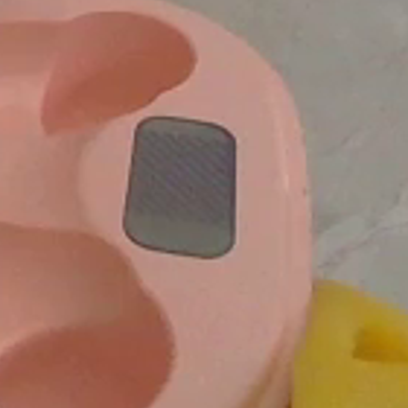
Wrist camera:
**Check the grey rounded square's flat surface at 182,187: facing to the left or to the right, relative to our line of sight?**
right

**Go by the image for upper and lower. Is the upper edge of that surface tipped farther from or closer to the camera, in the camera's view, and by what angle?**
farther by 48 degrees

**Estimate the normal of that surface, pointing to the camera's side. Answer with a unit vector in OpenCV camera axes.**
(0.16, -0.73, -0.67)

